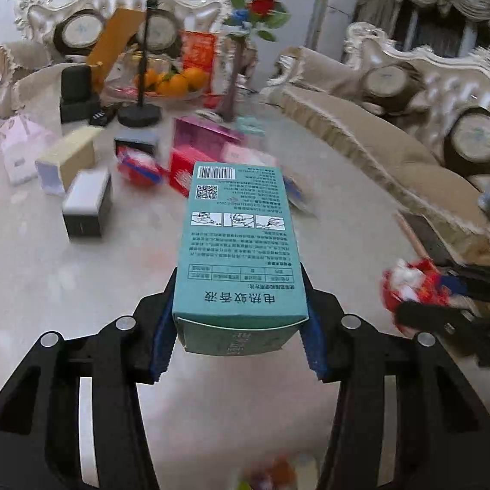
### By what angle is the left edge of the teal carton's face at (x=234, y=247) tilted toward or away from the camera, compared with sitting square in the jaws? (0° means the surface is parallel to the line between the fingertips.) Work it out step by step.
Normal (right, down, forward): (0.14, -0.58, -0.81)
Line between the fingertips: (1.00, 0.00, 0.04)
Result: toward by 6°

